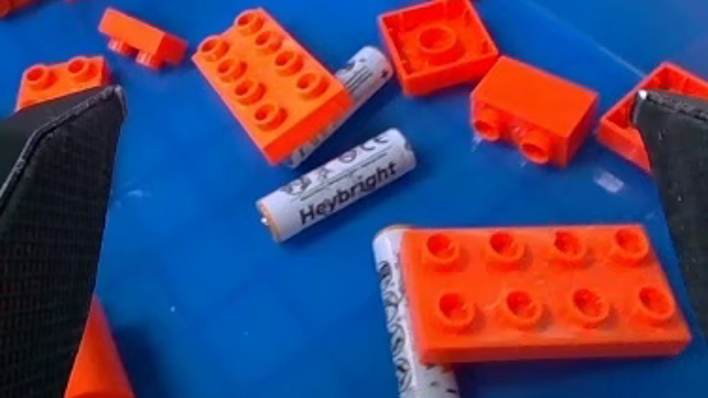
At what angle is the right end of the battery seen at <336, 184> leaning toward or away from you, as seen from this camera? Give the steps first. Ends: right <409, 145>; left <264, 224>
Axis, left to right (right, down, forward): [0.86, -0.48, 0.18]
Result: away by 10°
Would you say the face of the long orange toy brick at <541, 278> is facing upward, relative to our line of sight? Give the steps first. Normal (right, down, forward): [0.01, -0.54, -0.84]
Result: yes
